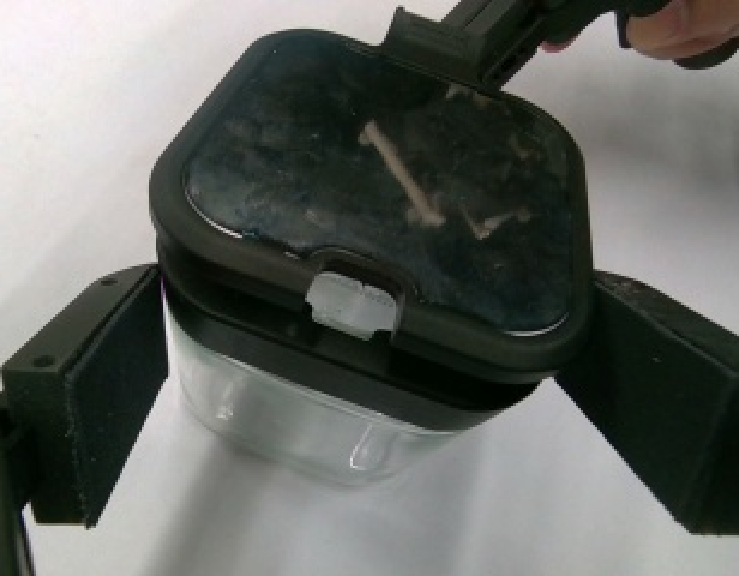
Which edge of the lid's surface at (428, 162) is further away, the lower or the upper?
Upper.
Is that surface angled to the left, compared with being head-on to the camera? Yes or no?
No.
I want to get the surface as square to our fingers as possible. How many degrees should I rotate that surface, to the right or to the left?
Turn it 12 deg left.
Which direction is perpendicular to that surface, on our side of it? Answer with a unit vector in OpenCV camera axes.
[0.26, -0.44, -0.86]
